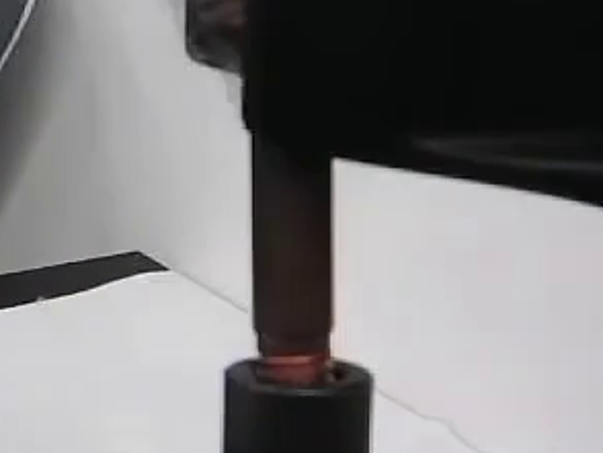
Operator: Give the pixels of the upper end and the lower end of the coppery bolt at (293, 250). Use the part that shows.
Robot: (294, 131) and (292, 368)
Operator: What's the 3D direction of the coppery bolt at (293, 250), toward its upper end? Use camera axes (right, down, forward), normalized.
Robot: x=0.01, y=-0.95, z=-0.31
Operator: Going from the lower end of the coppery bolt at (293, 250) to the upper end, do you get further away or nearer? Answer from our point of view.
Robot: nearer
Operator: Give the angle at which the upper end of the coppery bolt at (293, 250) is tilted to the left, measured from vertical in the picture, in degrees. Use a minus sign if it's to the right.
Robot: -1
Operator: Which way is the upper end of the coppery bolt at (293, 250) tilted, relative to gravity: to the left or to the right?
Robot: to the left
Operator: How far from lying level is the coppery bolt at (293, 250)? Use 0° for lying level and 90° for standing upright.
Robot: 72 degrees
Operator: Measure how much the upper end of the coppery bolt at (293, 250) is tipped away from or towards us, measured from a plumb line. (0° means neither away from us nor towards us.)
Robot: towards us by 2 degrees
